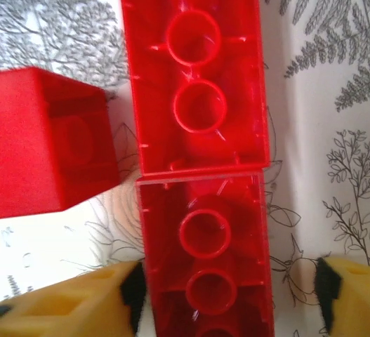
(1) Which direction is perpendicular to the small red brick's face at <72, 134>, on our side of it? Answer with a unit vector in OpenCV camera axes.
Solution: [0.97, -0.13, -0.22]
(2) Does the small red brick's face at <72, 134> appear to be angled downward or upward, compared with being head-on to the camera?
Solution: Upward.
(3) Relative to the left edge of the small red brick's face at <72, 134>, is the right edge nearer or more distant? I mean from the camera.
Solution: More distant.
